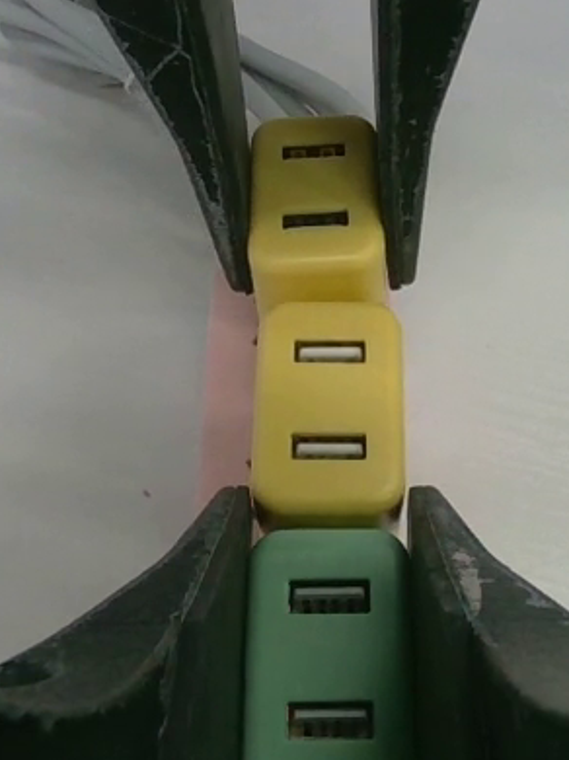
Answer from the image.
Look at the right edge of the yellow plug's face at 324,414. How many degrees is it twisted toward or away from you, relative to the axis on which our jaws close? Toward me by 1°.
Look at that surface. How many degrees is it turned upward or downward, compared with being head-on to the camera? Upward by 26°.
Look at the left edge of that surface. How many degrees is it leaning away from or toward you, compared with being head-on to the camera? Away from me by 2°.
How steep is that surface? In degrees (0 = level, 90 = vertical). 2°.
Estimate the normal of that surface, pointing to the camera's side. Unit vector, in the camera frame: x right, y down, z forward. [-0.07, -0.48, -0.88]
